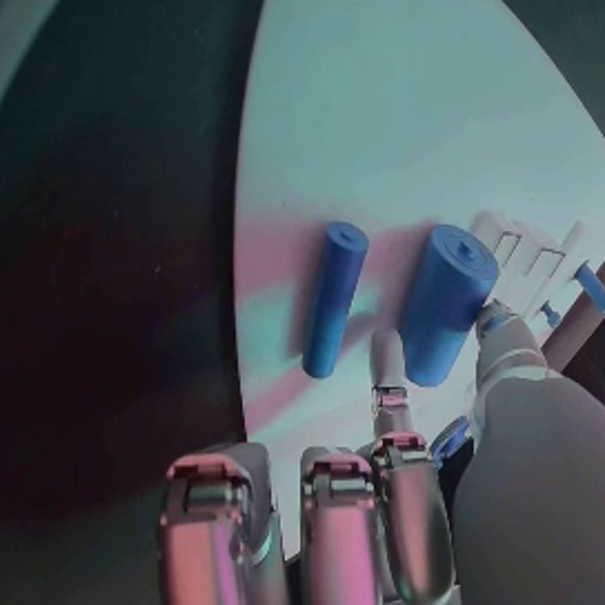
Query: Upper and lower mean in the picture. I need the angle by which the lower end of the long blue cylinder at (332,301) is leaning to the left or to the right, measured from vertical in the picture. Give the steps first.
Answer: Ends: lower (317,377); upper (350,225)
Result: 12 degrees left
